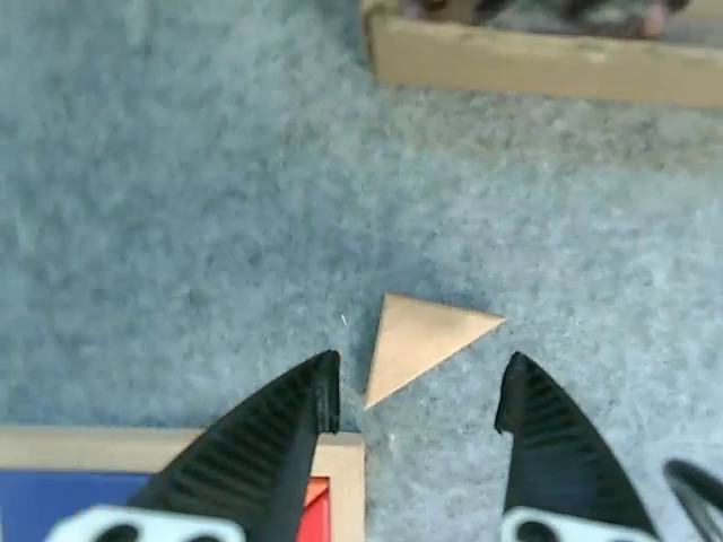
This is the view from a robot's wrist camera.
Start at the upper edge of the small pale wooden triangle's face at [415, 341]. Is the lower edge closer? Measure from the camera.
no
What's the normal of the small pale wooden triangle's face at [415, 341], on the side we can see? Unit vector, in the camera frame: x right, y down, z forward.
(-0.05, 0.07, -1.00)
